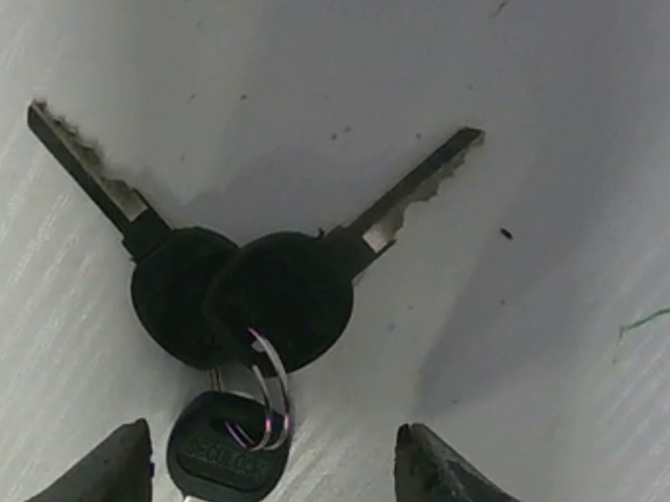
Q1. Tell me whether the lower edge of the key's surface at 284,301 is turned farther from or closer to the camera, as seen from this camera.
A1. farther

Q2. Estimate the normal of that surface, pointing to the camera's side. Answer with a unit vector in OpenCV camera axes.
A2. (0.02, 0.19, -0.98)

